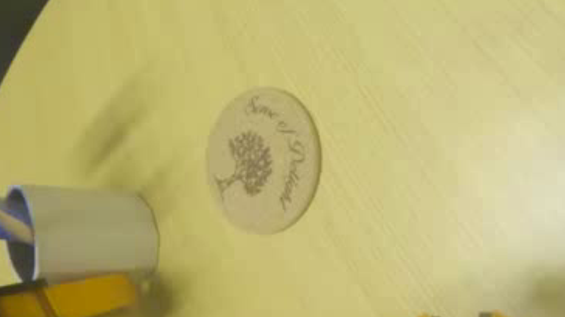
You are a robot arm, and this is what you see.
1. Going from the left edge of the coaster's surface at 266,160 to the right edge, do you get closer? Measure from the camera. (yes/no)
Yes
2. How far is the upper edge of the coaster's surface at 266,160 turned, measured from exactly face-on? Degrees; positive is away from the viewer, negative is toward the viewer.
7
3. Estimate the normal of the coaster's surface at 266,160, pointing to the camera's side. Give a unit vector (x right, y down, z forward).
[-0.67, -0.09, -0.74]
